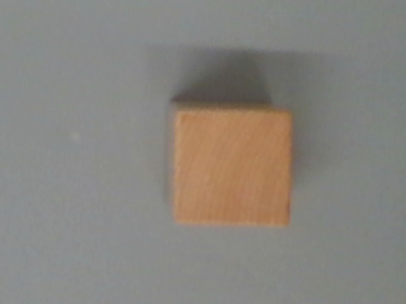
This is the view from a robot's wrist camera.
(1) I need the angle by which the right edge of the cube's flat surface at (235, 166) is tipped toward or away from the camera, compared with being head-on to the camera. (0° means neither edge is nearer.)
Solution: Away by 7 degrees
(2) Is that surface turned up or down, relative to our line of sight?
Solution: Down
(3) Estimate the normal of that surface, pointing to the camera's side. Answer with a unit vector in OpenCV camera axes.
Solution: x=0.09, y=0.13, z=-0.99
